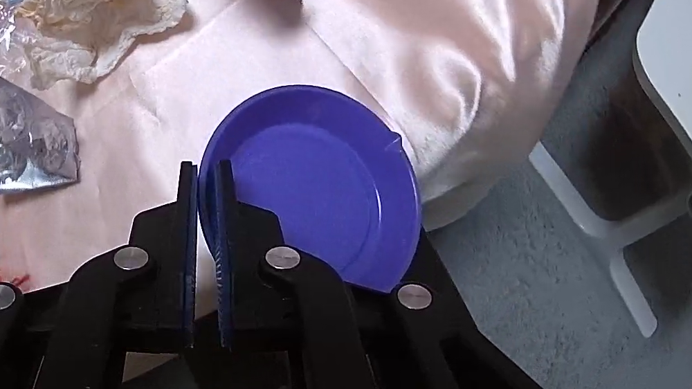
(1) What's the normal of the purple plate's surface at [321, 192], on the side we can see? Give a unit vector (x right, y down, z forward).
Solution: x=0.17, y=-0.24, z=-0.95
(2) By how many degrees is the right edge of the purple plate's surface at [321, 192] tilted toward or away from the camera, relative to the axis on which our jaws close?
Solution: toward by 8 degrees
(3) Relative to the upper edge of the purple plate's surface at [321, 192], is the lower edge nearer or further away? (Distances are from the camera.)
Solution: nearer
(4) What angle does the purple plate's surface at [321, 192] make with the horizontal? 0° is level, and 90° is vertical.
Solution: 11 degrees
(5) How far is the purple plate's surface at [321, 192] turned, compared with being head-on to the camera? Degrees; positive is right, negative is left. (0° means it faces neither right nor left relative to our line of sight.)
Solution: 7
